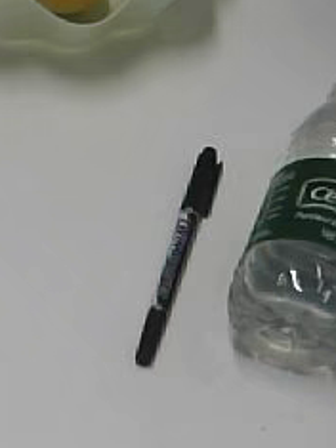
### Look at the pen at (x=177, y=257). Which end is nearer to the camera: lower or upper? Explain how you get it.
Ends: lower (x=140, y=365); upper (x=214, y=148)
Axis, upper to lower (right, down, forward): [-0.25, 0.71, -0.66]
Result: Lower.

